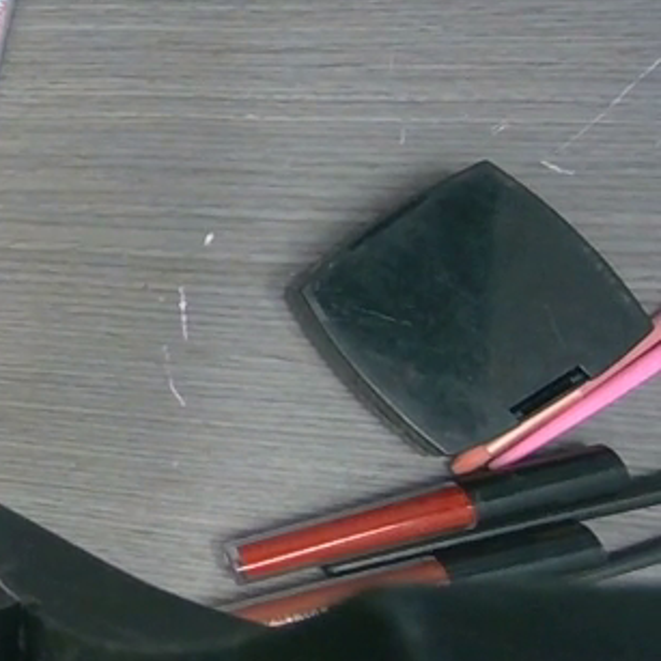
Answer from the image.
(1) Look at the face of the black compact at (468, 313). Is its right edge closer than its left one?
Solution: No
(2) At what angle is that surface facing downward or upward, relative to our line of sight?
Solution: Up by 5 degrees
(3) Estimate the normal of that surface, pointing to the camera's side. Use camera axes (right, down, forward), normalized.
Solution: x=0.28, y=-0.07, z=-0.96
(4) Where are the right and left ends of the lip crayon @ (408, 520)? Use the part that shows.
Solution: (626, 469) and (229, 563)
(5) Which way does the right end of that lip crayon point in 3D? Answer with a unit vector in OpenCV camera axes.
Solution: x=0.91, y=-0.32, z=0.26
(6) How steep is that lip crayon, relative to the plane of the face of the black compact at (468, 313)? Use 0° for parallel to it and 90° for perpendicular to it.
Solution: 2 degrees
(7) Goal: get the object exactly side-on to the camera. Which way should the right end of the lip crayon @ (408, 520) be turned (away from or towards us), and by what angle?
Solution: Turn it towards us by 15 degrees
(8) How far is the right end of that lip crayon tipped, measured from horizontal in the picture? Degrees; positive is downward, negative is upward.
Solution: -13
